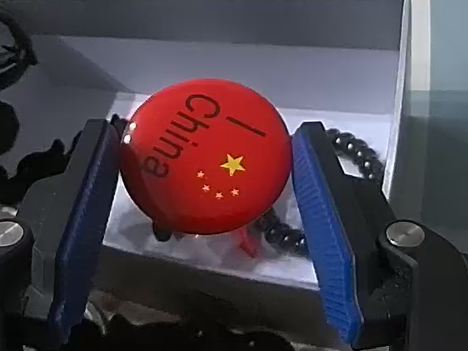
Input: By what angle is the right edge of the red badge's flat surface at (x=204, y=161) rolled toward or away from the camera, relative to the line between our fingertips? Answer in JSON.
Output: {"direction": "away", "degrees": 1}
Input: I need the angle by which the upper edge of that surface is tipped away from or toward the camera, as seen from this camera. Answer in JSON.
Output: {"direction": "away", "degrees": 16}
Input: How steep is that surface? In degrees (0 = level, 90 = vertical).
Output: 24 degrees
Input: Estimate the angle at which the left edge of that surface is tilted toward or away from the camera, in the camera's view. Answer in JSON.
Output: {"direction": "toward", "degrees": 1}
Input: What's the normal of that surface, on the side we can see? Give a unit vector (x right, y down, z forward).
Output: x=0.07, y=-0.25, z=-0.96
